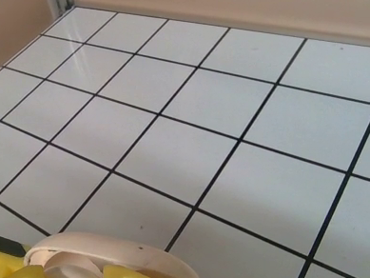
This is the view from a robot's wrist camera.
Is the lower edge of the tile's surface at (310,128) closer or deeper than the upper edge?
Closer
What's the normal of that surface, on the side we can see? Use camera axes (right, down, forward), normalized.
[-0.05, -0.69, -0.72]
